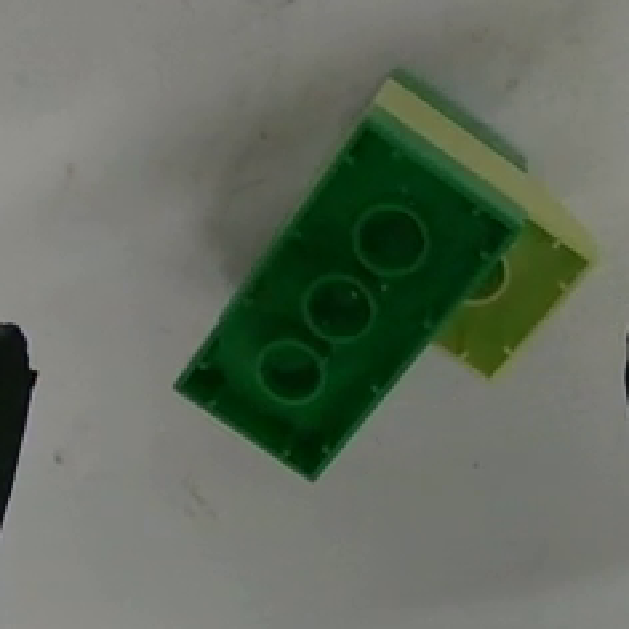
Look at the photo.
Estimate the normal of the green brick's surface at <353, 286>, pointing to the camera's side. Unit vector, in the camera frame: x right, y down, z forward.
(-0.25, 0.42, -0.87)
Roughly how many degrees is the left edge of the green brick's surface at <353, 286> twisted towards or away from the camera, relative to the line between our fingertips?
12 deg away
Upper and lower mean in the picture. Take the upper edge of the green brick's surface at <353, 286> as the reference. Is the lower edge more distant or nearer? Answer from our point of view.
more distant
